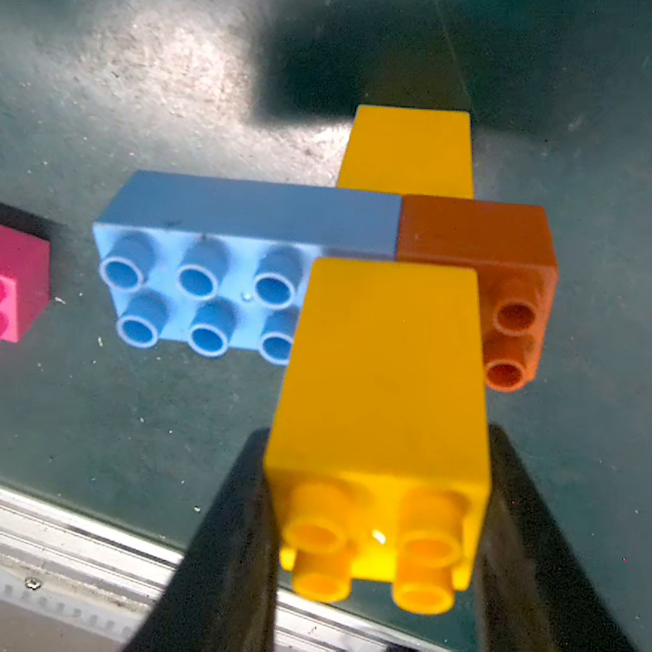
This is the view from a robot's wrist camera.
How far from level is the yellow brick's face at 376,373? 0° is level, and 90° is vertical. 83°
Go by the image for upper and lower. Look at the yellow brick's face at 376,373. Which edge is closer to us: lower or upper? The lower edge
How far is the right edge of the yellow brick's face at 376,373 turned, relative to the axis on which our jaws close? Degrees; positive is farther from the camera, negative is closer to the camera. 1
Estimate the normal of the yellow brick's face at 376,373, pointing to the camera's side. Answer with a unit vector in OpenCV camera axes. x=-0.02, y=-0.59, z=-0.81
